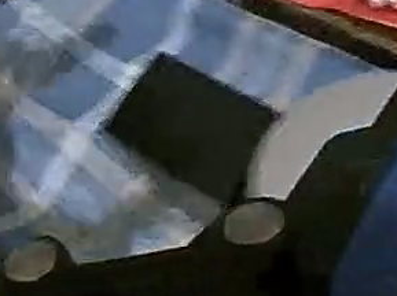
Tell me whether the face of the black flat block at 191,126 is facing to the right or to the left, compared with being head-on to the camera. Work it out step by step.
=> Normal (right, down, forward): x=-0.47, y=-0.49, z=-0.74
Result: left
